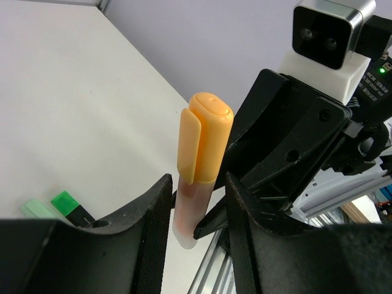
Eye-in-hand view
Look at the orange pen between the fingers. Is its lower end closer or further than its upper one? further
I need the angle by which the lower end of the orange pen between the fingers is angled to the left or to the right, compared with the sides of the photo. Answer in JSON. {"direction": "left", "degrees": 11}
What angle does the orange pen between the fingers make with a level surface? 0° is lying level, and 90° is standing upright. 60 degrees
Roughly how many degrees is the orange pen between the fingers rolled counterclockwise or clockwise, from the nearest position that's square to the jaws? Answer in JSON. {"direction": "CW", "degrees": 9}
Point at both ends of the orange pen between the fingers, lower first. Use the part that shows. (182, 247) and (212, 93)
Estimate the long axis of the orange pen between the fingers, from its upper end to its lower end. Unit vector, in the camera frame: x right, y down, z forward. [-0.13, 0.77, 0.63]
